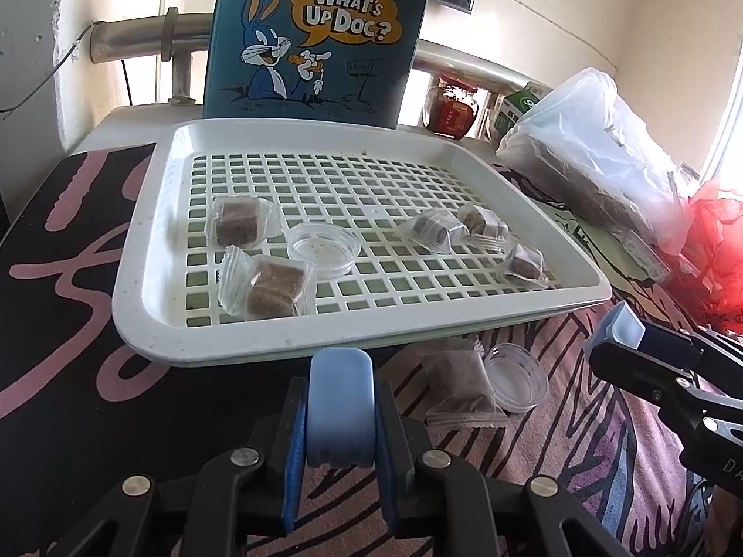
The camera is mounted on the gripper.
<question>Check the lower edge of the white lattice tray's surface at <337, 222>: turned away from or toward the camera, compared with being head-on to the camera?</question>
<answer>toward</answer>
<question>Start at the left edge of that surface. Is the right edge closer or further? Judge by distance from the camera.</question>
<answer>further</answer>
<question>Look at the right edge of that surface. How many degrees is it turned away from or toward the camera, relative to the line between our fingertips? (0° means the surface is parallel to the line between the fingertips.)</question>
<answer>away by 10°</answer>
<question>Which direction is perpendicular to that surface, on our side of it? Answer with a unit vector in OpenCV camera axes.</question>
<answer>x=0.25, y=-0.74, z=-0.62</answer>
